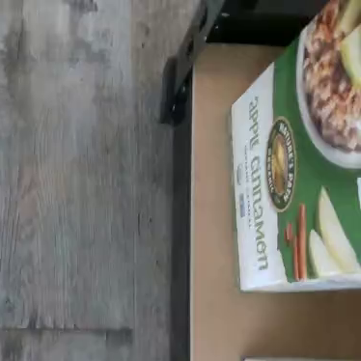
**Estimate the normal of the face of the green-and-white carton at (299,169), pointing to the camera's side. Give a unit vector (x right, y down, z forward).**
x=-0.97, y=0.00, z=-0.25

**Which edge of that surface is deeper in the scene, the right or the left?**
Left.

